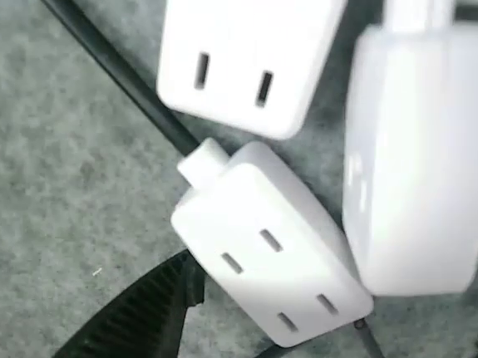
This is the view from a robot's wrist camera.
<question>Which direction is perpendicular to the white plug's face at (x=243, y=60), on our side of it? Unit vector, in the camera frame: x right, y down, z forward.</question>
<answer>[-0.19, 0.42, -0.89]</answer>
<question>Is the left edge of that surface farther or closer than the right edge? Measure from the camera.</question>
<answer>farther</answer>
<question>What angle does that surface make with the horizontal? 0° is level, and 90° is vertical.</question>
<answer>3 degrees</answer>
